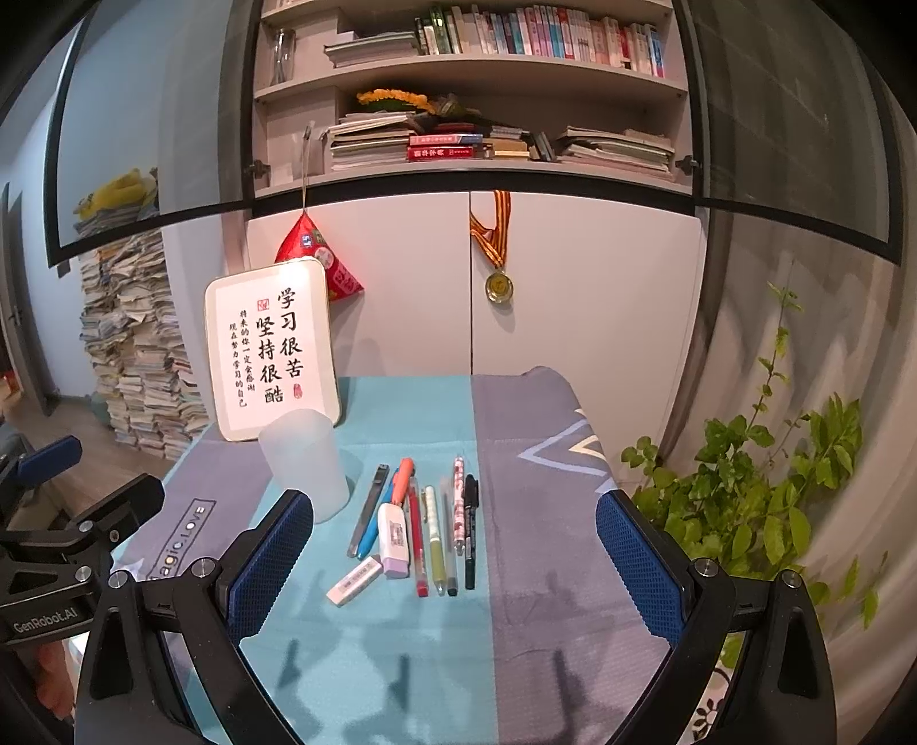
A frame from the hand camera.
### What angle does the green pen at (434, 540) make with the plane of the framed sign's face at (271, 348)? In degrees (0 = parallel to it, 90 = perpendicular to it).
63°.

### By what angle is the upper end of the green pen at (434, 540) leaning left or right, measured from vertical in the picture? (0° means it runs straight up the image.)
7° left.

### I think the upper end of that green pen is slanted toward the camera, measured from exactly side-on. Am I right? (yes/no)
No.

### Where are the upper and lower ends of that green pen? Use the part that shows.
(428, 485) and (441, 595)

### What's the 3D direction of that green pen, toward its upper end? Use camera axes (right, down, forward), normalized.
(-0.14, -0.45, 0.88)

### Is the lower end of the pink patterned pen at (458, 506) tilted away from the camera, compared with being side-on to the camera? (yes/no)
No.

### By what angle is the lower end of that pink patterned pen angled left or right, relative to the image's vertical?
1° right.

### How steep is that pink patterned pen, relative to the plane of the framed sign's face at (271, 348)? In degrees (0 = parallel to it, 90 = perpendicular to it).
60°.

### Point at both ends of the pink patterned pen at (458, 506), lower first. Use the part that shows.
(459, 555) and (458, 456)

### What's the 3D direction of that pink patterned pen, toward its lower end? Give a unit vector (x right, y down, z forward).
(0.01, 0.46, -0.89)

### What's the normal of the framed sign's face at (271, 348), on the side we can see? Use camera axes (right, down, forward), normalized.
(0.23, 0.01, -0.97)

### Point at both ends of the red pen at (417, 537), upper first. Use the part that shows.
(411, 477) and (423, 597)

